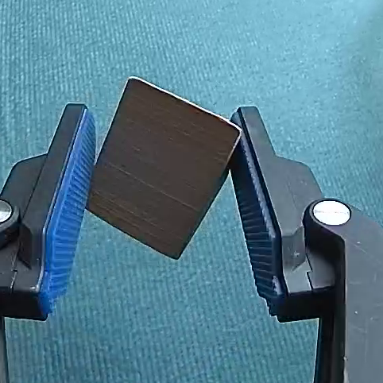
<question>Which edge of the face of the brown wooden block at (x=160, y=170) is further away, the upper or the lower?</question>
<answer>lower</answer>
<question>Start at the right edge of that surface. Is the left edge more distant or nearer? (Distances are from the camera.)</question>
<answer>more distant</answer>
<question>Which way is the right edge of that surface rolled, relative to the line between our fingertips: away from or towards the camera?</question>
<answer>towards</answer>
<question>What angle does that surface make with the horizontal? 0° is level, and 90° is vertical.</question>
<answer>50°</answer>
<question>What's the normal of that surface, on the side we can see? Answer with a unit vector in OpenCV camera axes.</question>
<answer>(-0.26, 0.35, -0.90)</answer>
